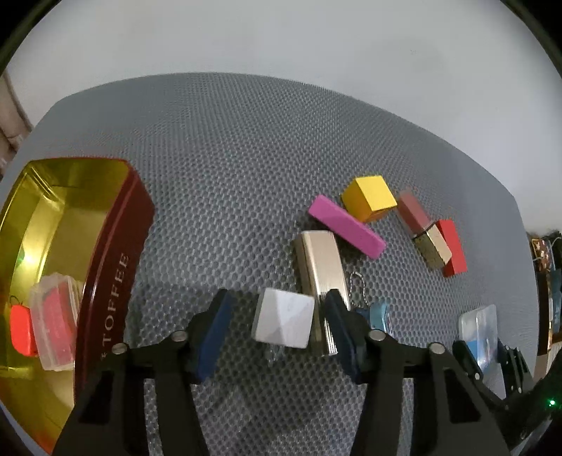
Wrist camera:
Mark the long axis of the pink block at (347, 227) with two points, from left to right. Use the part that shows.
(314, 200) and (380, 254)
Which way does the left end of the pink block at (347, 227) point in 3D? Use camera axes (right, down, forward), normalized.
[-0.78, -0.61, 0.13]
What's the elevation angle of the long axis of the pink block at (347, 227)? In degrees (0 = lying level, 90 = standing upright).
0°.
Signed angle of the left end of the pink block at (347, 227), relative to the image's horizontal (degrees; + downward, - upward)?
-39
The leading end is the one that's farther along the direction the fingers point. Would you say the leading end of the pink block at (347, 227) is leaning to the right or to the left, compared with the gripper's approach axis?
Left.
